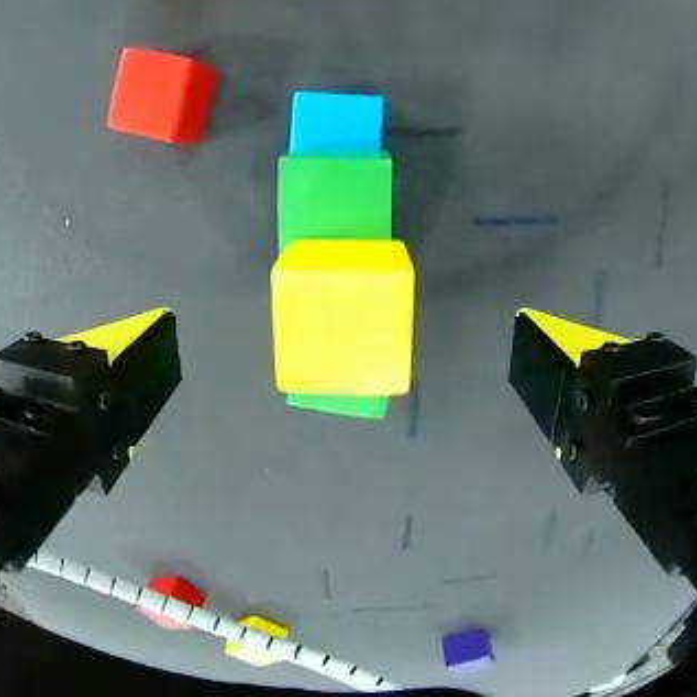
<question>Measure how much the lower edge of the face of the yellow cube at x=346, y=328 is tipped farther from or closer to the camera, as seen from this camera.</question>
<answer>Farther by 24°</answer>
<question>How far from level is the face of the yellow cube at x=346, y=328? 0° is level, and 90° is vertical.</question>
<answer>1°</answer>
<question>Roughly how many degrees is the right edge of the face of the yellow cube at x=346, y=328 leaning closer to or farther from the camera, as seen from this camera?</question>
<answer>Closer by 4°</answer>
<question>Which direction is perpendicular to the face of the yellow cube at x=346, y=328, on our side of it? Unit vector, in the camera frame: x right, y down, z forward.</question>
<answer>x=-0.06, y=0.45, z=-0.89</answer>
